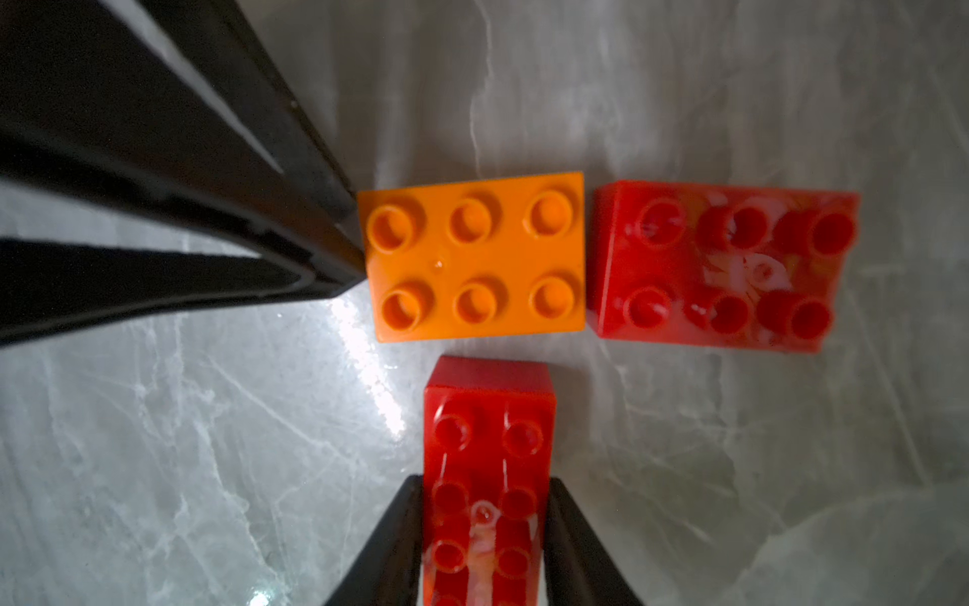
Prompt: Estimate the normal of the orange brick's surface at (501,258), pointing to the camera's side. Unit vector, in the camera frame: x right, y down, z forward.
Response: [-0.05, 0.17, -0.98]

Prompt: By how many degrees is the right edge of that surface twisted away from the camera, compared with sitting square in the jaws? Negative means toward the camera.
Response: -3

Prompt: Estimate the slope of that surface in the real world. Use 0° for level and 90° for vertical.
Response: 4°

